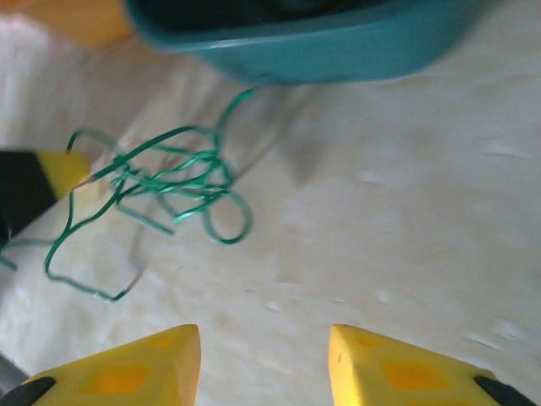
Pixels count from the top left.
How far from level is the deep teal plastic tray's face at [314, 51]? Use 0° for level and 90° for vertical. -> 78°
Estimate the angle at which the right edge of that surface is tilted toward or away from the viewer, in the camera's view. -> toward by 3°
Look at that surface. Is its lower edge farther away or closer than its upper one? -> farther away
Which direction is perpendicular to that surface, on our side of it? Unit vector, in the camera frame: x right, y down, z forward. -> x=-0.03, y=0.99, z=0.11
